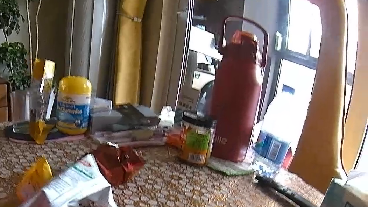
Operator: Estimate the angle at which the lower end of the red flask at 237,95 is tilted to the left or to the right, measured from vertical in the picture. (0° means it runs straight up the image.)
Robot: to the left by 7 degrees
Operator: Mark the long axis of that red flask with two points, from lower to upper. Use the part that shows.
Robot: 225,160 and 241,31
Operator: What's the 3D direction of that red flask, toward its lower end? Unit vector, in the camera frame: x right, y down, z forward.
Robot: [-0.15, 0.99, 0.04]
